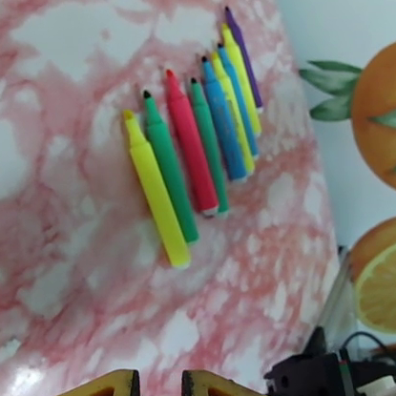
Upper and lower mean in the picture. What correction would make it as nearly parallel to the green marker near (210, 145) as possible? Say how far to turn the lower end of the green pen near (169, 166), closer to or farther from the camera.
turn it 3° closer to the camera
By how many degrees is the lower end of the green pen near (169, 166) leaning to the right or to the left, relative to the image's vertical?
18° right
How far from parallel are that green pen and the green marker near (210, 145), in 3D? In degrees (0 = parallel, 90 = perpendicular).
5°
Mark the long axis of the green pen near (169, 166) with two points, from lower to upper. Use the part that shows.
(194, 241) and (144, 91)
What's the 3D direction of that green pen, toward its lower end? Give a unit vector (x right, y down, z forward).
x=0.30, y=0.93, z=0.20
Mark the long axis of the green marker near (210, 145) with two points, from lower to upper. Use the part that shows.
(226, 212) and (193, 78)
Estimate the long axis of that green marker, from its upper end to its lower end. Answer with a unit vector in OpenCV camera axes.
x=0.24, y=0.96, z=0.15
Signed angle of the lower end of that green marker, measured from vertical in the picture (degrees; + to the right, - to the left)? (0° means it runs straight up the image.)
14
